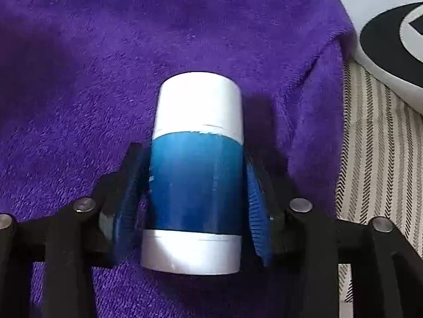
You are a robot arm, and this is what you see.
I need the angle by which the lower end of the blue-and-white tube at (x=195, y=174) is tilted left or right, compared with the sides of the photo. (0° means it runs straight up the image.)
left by 2 degrees
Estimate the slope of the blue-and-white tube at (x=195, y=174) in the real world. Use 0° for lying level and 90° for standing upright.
1 degree
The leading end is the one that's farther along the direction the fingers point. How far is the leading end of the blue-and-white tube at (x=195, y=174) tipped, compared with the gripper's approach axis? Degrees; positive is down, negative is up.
-41
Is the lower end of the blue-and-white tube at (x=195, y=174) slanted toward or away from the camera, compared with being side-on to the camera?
toward
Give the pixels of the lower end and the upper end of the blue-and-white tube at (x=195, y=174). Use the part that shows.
(x=191, y=274) and (x=198, y=72)
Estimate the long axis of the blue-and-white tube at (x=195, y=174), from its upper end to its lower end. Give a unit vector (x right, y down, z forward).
x=0.00, y=0.95, z=-0.30
